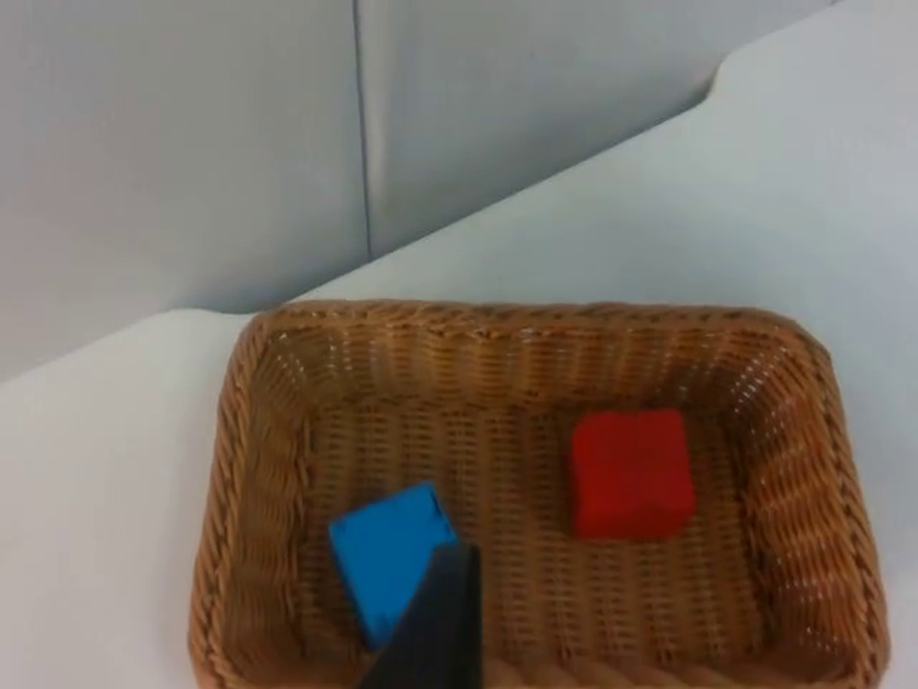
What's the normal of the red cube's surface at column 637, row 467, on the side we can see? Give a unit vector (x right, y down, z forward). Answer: x=0.02, y=-0.45, z=-0.89
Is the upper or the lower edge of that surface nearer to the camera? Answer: Lower.
